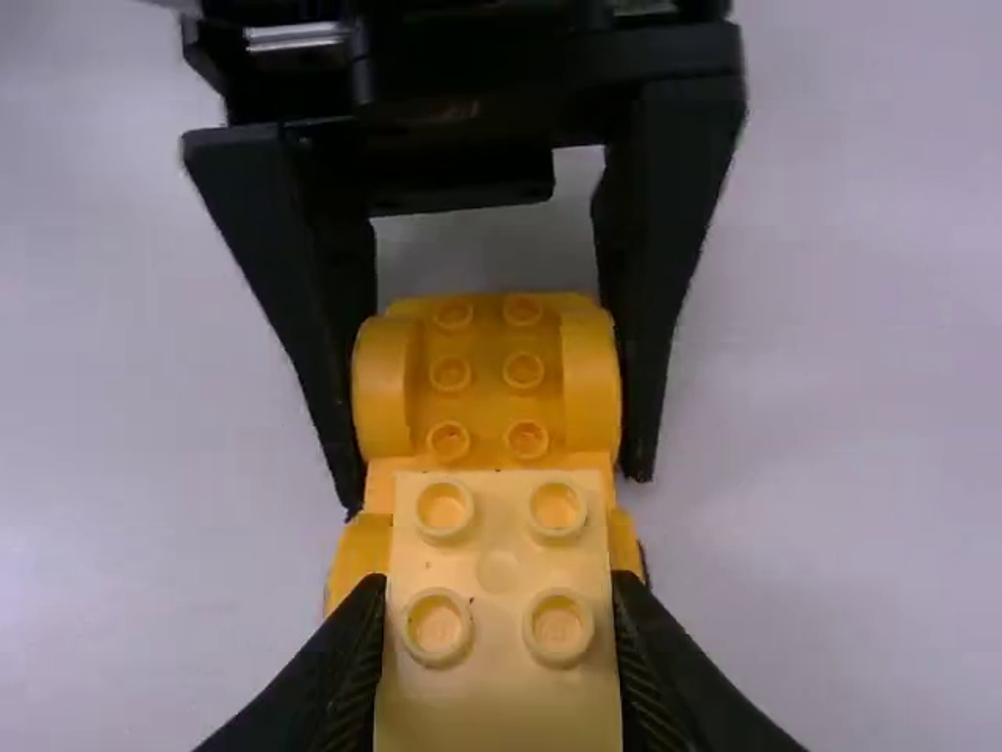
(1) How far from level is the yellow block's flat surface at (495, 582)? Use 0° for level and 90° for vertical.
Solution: 4°
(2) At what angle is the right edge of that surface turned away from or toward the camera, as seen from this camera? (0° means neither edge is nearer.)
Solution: 3° toward the camera
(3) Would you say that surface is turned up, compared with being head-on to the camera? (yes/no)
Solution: yes
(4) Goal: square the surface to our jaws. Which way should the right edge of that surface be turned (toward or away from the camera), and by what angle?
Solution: turn it 1° away from the camera
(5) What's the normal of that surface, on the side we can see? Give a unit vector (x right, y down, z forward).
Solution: (-0.04, -0.53, -0.85)
